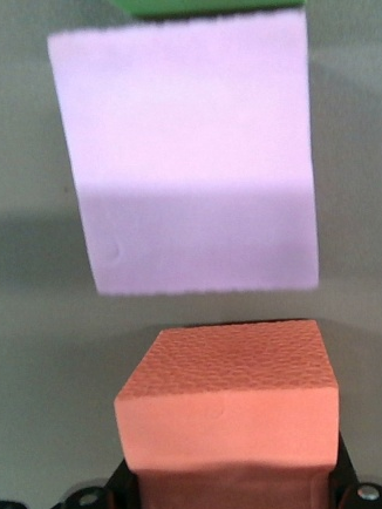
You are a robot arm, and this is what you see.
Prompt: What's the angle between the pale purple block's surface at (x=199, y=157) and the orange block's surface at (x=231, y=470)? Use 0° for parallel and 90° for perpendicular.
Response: 6 degrees

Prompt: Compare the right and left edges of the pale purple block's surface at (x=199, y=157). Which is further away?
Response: left

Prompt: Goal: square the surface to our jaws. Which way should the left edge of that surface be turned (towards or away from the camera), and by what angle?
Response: turn it 1 degree towards the camera

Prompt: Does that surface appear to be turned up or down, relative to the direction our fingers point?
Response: down

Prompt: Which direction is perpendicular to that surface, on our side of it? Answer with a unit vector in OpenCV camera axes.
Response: [-0.18, 0.30, -0.94]

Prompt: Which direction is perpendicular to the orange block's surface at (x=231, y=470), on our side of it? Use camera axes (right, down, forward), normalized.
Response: [-0.14, 0.21, -0.97]

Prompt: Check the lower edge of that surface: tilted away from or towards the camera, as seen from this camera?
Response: away

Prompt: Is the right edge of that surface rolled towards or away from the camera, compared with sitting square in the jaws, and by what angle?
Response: 1 degree away

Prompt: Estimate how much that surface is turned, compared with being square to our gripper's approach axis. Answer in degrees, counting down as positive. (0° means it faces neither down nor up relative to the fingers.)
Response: 9

